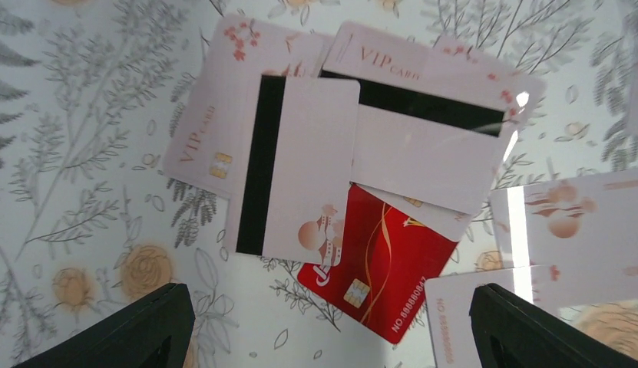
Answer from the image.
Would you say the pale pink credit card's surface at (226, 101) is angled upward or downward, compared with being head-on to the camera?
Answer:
upward
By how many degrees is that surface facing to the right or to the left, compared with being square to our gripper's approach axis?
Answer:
to the left by 7 degrees
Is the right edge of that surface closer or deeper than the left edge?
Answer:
closer
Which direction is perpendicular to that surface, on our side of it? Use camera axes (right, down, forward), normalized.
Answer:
x=-0.15, y=-0.14, z=-0.98
